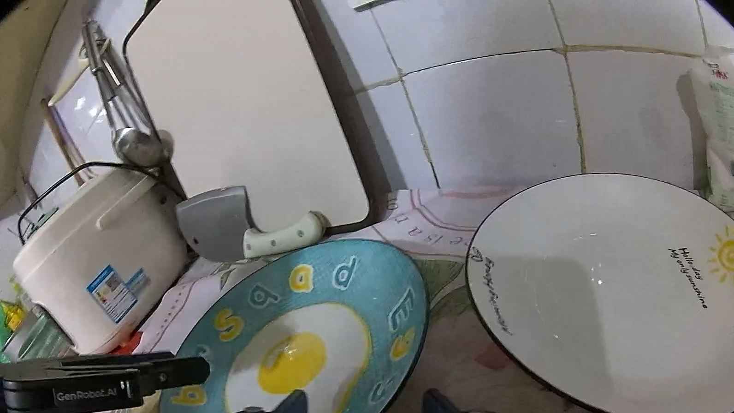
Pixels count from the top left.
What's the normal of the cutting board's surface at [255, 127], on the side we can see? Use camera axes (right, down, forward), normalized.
(-0.41, 0.38, -0.83)
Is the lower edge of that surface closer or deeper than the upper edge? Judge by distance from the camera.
deeper
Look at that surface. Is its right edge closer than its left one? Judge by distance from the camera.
yes
